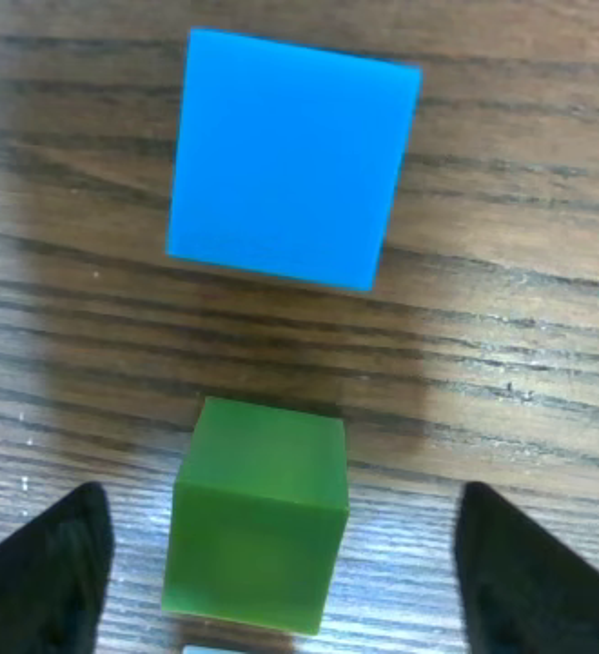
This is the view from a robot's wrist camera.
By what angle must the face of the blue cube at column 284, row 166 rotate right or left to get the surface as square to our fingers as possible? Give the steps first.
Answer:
Normal (right, down, forward): [-0.04, 0.30, -0.95]
Fingers: [-0.02, -0.47, 0.88]
Result: Turn it 4 degrees right
